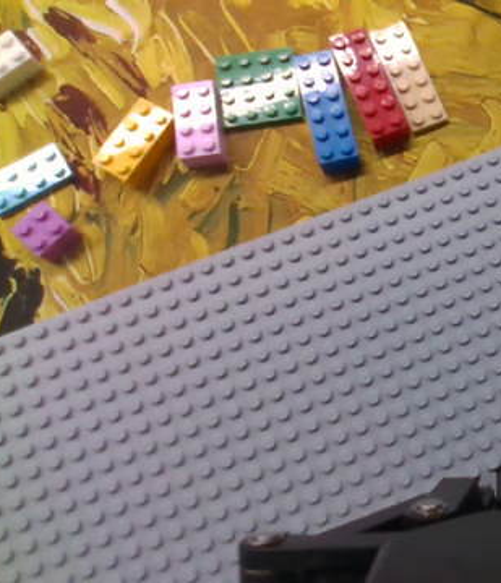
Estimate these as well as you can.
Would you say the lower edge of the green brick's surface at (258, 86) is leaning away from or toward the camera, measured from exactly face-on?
toward the camera
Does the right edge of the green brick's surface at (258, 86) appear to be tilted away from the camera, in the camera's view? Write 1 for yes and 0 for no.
0
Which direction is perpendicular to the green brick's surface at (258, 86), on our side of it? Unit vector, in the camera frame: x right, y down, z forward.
x=-0.30, y=-0.23, z=-0.93
